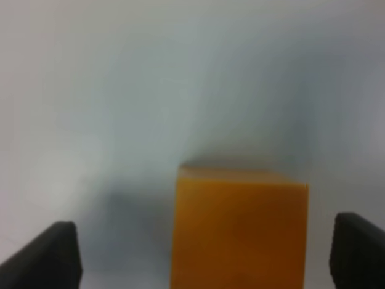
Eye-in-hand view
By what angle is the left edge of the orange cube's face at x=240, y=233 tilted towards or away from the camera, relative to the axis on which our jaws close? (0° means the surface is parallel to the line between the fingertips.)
towards by 1 deg
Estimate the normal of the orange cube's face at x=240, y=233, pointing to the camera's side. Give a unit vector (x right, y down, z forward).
x=0.03, y=0.00, z=-1.00
